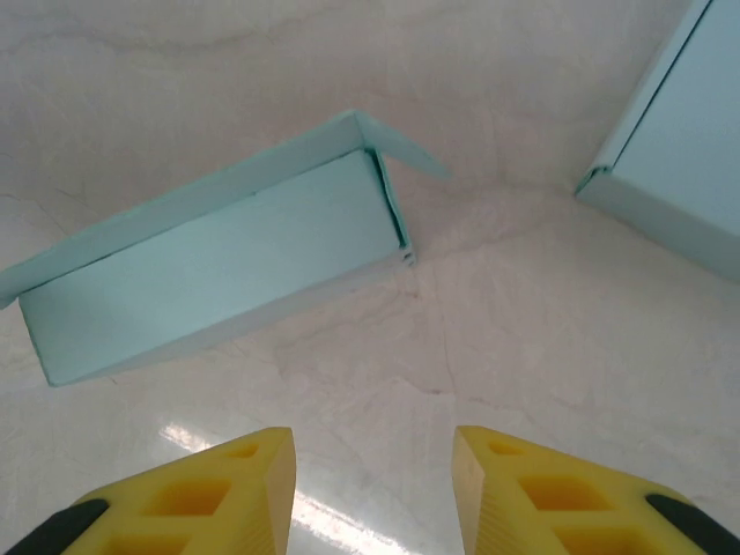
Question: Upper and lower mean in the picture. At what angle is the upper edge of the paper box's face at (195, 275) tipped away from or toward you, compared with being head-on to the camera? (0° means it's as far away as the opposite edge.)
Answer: 2 degrees toward me

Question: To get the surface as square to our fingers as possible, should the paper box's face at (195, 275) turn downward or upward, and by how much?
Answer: turn it 24 degrees downward

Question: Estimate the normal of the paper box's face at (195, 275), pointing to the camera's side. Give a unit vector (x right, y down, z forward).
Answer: x=-0.07, y=0.03, z=-1.00

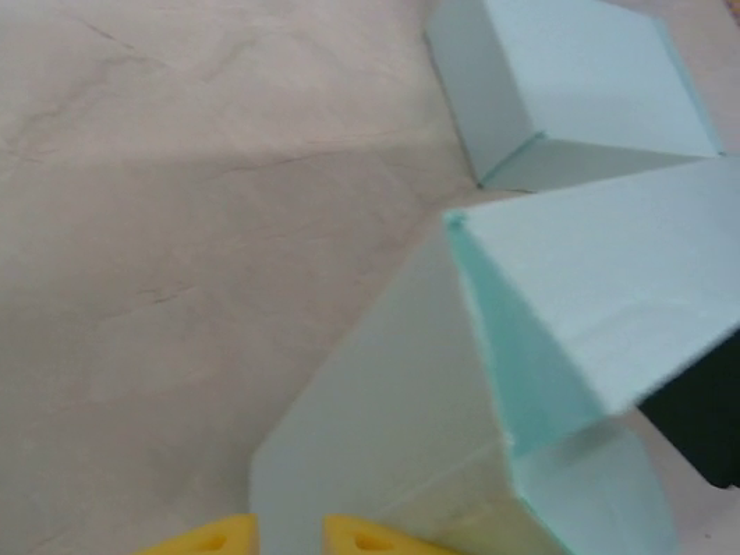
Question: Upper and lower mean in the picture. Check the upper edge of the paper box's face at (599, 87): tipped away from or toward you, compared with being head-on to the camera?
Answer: away from me

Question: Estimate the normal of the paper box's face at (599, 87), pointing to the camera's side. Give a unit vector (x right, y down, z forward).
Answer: x=0.51, y=-0.40, z=-0.76

